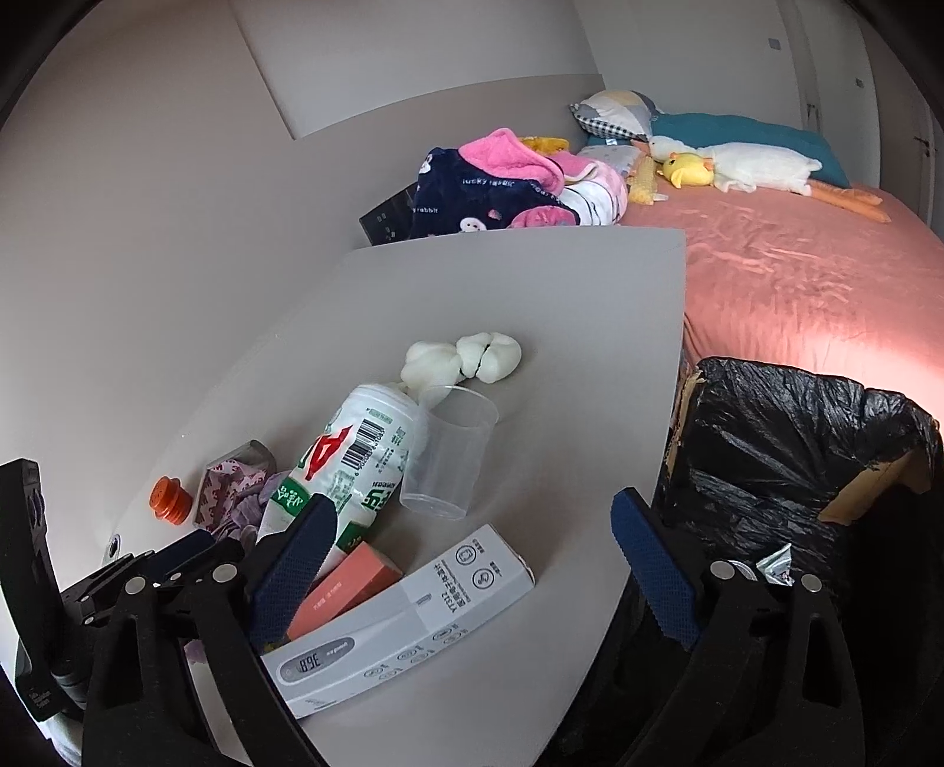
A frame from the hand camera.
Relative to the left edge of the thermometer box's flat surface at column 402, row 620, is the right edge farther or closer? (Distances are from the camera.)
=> Closer.
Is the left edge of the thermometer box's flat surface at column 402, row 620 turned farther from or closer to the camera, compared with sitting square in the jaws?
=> Farther from the camera.
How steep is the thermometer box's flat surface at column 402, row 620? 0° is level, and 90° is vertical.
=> 3°.
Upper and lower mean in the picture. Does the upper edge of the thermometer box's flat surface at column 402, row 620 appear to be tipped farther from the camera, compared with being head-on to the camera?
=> Yes.
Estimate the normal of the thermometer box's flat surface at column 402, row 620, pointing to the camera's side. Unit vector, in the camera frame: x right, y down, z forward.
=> x=-0.26, y=-0.69, z=-0.68
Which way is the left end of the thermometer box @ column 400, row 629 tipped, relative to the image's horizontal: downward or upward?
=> Downward.
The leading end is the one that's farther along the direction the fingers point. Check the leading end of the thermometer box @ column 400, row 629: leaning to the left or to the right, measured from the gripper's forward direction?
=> To the right.
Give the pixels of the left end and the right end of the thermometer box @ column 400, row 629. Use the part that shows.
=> column 275, row 687 and column 518, row 553
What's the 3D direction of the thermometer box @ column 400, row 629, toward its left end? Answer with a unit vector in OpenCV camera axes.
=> x=-0.82, y=0.52, z=-0.23
